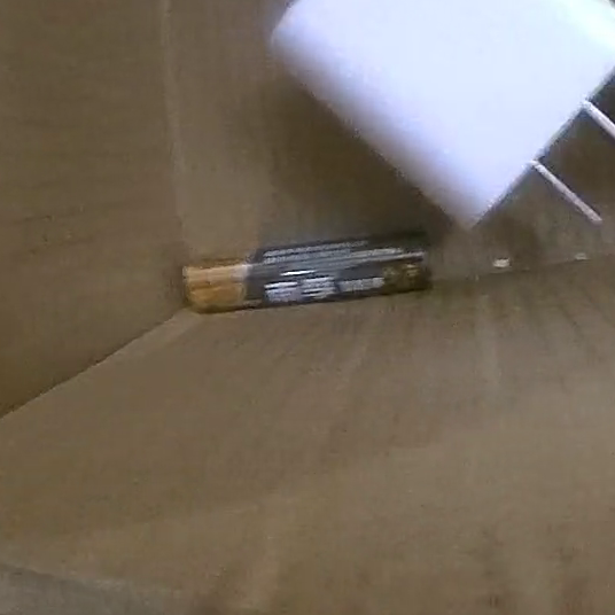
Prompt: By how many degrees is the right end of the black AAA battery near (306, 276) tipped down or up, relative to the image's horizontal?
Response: up by 7°

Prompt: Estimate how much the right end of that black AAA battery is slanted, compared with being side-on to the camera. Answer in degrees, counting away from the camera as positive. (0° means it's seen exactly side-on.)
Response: -14

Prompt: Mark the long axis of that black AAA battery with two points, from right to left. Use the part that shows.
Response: (430, 259) and (183, 291)

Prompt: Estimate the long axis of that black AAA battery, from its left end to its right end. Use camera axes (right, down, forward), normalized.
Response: (0.96, -0.13, -0.24)

